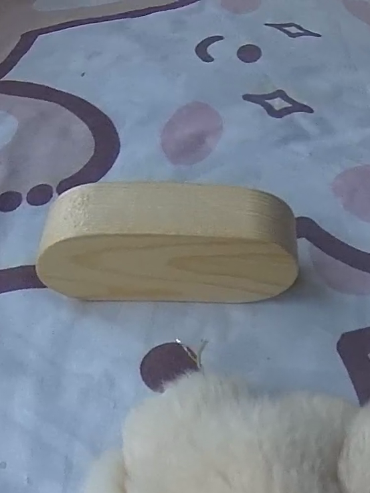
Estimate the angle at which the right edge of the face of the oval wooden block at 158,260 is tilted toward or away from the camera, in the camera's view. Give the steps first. Normal (right, down, forward): (-0.04, 0.75, -0.66)
Result: Toward by 5°.
